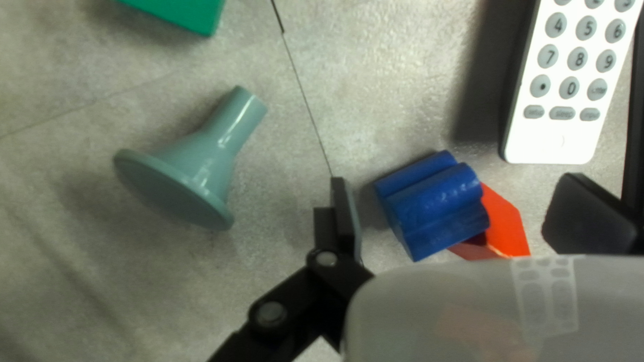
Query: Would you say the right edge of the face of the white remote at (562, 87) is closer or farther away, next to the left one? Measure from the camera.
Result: Farther away.
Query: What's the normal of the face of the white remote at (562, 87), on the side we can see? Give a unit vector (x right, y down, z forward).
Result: x=0.17, y=0.33, z=-0.93
